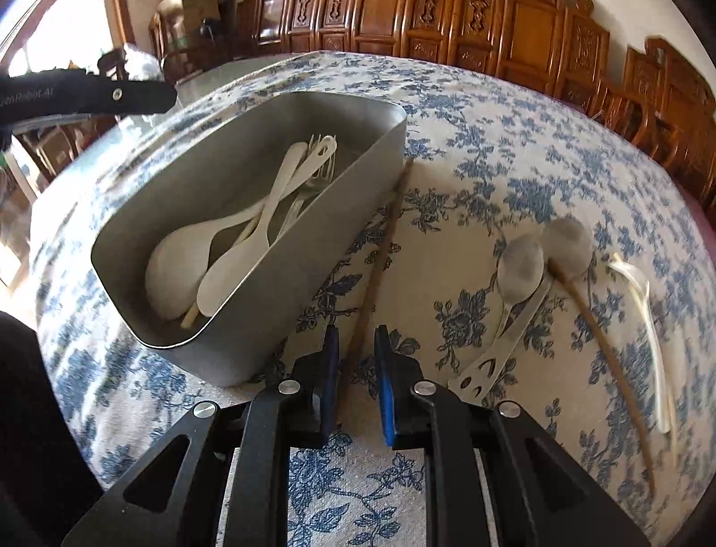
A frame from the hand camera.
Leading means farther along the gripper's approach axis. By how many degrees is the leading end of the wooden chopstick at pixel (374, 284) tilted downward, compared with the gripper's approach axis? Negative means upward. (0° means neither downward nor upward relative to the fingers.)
-40
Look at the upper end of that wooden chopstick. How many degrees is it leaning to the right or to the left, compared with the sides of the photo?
Right by 16 degrees.
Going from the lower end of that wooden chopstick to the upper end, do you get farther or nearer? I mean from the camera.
Farther.
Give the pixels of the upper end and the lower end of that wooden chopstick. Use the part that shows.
(408, 159) and (336, 407)
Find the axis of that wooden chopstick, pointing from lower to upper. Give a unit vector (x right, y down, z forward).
[0.27, -0.80, 0.54]
